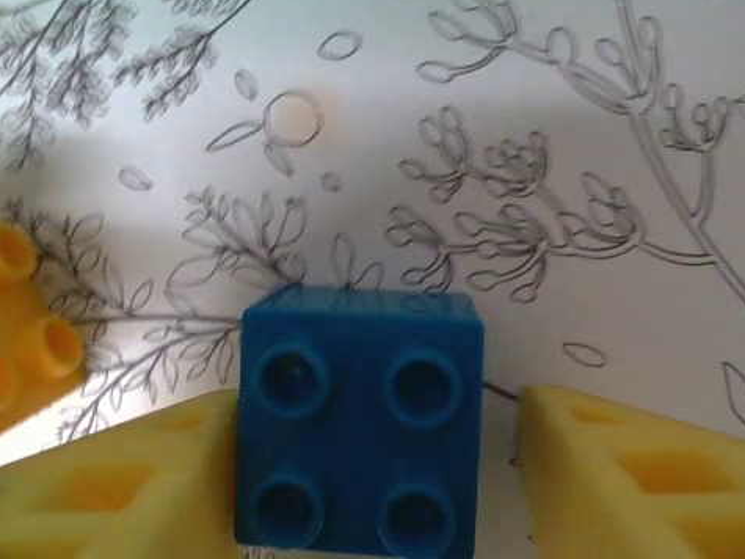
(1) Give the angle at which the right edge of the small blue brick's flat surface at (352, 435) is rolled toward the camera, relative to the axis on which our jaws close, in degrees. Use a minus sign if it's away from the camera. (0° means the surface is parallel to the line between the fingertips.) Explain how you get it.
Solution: Normal (right, down, forward): [-0.08, 0.19, -0.98]
Line between the fingertips: [1.00, -0.02, -0.01]
Result: 4
